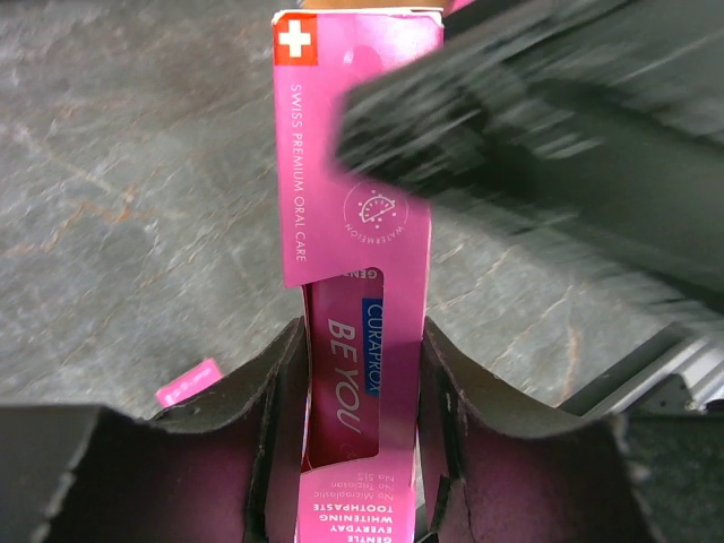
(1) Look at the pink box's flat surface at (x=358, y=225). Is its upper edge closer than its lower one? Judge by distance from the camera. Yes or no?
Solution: Yes.
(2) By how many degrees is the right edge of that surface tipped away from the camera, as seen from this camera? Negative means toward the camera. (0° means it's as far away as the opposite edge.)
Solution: -5
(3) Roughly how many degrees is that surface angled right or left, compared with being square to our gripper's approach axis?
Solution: 4° left.
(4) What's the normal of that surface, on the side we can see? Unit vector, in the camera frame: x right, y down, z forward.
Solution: x=-0.08, y=0.35, z=-0.93
